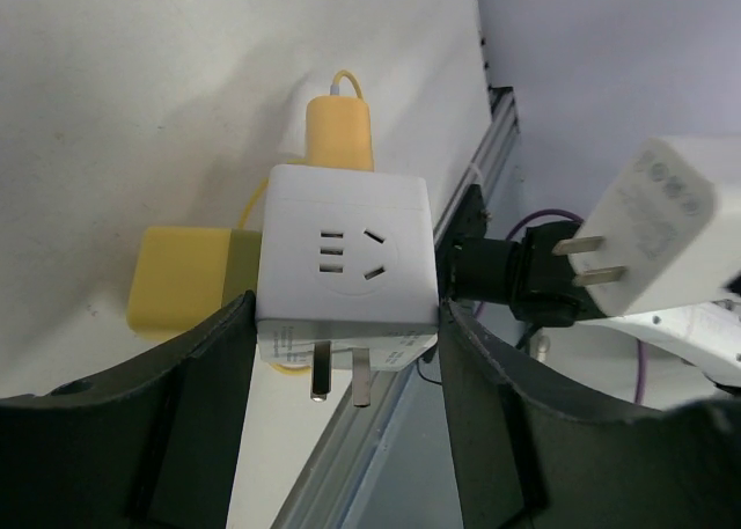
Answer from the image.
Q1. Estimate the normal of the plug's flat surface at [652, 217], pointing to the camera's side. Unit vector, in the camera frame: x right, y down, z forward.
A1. [-0.96, 0.08, -0.27]

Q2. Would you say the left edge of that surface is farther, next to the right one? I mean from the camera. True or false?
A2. True

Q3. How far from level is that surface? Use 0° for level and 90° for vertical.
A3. 48 degrees

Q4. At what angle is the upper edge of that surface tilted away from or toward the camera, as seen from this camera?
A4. Toward by 3 degrees

